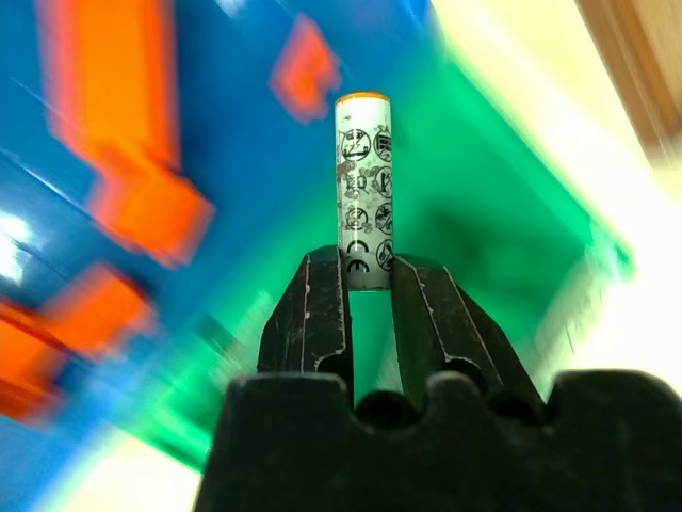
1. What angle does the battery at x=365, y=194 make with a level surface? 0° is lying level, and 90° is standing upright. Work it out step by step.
Ends: upper x=362, y=92; lower x=369, y=290
Axis, lower to upper (right, down, forward): [-0.03, -1.00, 0.00]
Up: [0.36, 0.02, -0.93]
Result: 2 degrees
